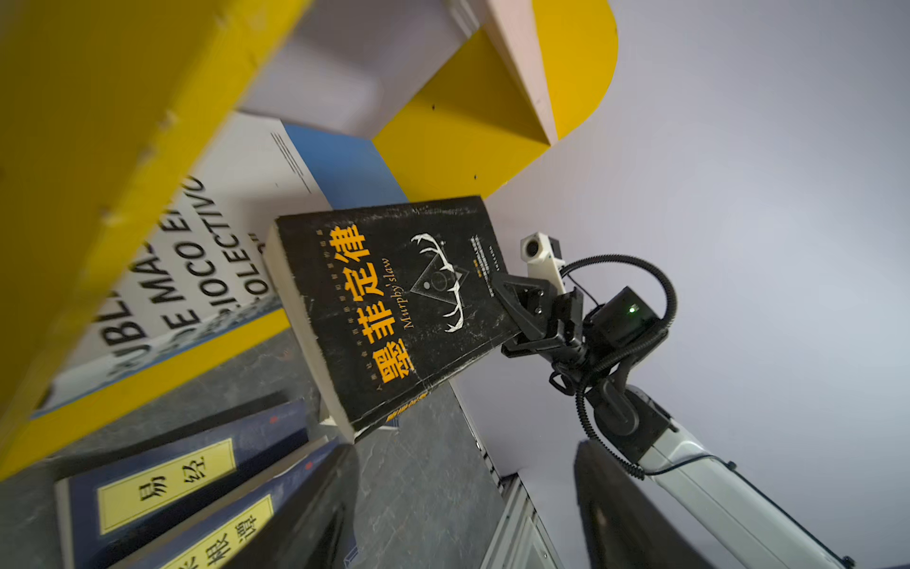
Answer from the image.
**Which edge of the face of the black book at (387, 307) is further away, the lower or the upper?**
Upper

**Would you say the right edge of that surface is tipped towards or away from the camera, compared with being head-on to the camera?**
Away

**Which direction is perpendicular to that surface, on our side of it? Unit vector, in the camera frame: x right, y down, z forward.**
(0.63, -0.31, -0.71)

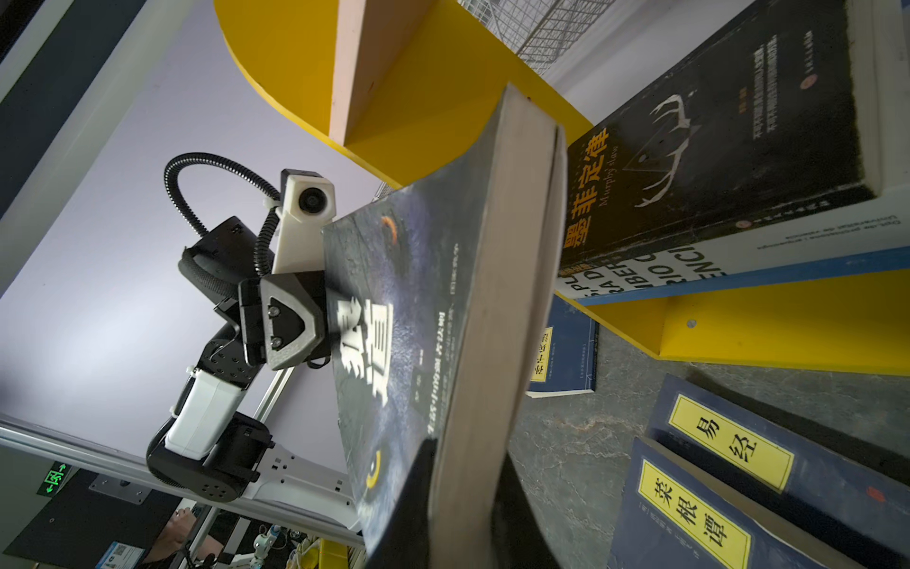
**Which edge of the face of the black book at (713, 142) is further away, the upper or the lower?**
Upper

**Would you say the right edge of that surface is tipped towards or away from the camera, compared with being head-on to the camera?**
Towards

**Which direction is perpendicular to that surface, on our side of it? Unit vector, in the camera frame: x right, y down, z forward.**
(-0.89, -0.37, -0.28)

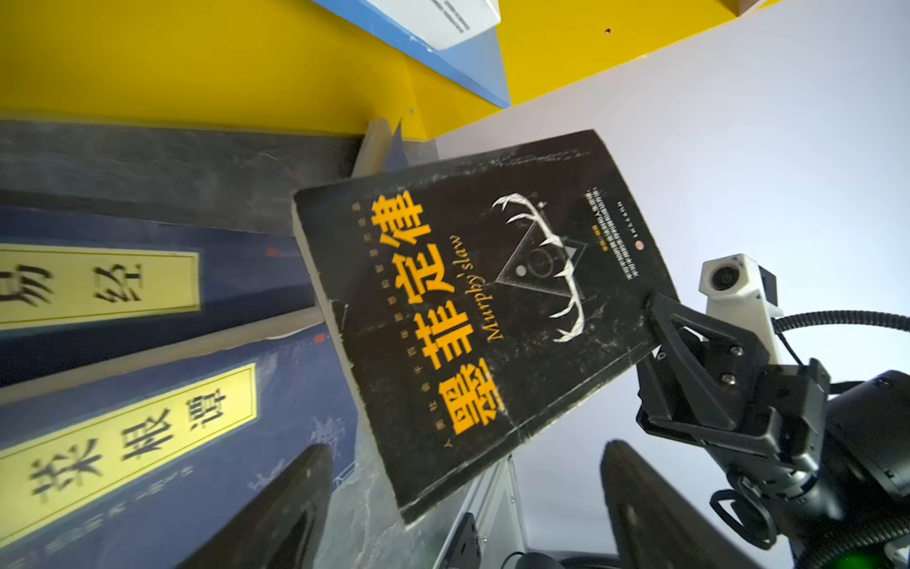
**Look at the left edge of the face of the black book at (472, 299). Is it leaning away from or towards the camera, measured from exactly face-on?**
Towards

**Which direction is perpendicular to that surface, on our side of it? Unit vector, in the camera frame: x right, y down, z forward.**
(0.34, -0.27, -0.90)

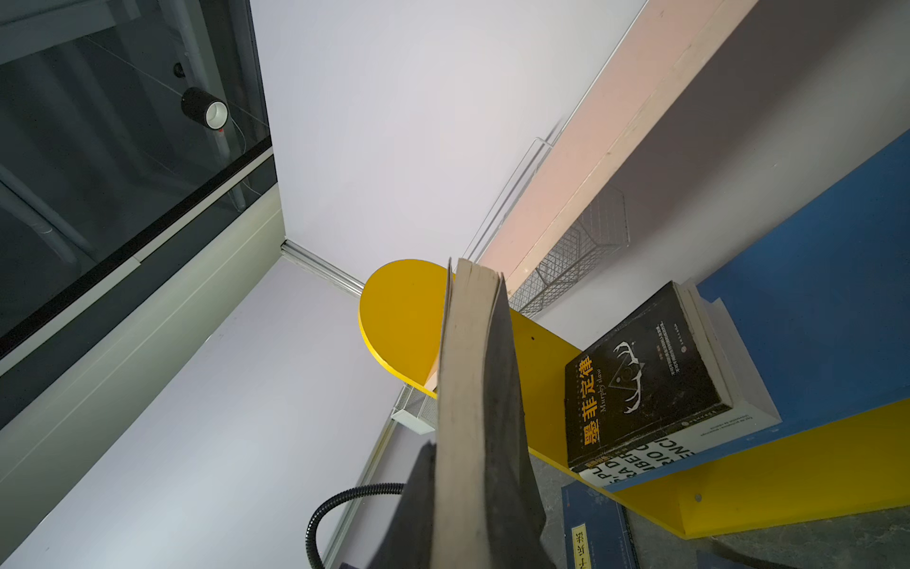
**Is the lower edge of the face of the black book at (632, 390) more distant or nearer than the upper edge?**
Nearer

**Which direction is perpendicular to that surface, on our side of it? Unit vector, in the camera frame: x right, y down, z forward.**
(-0.90, -0.41, -0.13)

